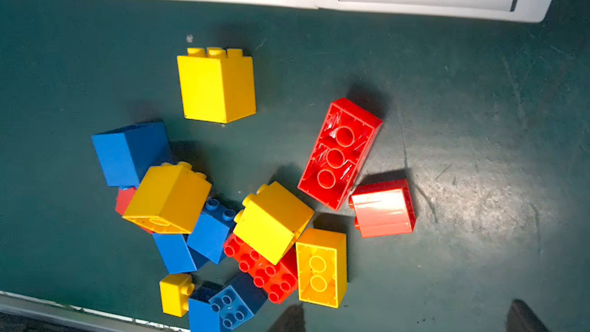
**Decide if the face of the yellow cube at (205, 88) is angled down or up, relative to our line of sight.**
down

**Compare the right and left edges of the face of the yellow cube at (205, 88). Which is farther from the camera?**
left

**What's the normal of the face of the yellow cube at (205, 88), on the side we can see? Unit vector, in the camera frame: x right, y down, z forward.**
(-0.47, 0.33, -0.82)

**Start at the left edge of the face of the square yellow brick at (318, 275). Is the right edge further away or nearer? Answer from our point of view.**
nearer

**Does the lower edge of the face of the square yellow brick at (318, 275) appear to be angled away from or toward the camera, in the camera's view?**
away

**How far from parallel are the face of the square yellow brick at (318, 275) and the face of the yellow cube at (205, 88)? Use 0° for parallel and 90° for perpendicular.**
1 degree

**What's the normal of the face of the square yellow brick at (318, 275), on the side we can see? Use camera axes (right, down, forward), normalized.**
(-0.45, 0.33, -0.83)

